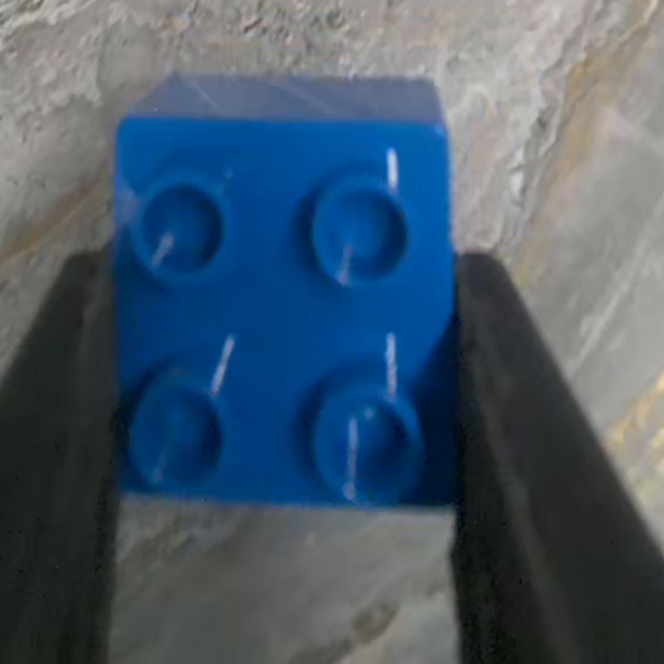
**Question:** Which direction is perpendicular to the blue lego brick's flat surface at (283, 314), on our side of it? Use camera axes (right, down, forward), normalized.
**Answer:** [-0.05, 0.35, -0.93]

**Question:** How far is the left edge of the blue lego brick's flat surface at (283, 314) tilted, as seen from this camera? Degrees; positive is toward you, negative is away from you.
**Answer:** -6

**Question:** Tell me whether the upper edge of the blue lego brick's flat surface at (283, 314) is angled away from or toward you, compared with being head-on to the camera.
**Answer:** Toward me

